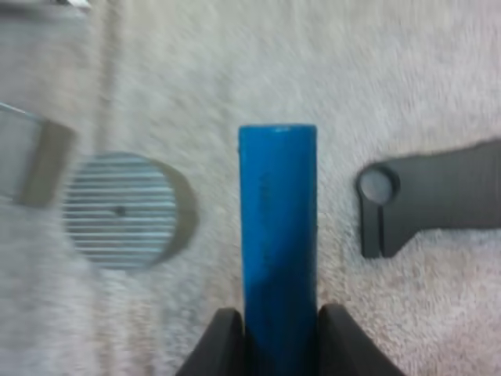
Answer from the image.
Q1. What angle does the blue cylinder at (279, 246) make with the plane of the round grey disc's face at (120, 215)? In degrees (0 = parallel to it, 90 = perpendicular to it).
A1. 8°

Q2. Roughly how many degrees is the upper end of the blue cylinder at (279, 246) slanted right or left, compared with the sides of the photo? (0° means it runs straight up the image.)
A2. right by 1°

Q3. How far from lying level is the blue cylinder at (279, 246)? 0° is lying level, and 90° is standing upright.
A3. 10°

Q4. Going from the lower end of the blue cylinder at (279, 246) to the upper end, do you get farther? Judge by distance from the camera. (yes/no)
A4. no

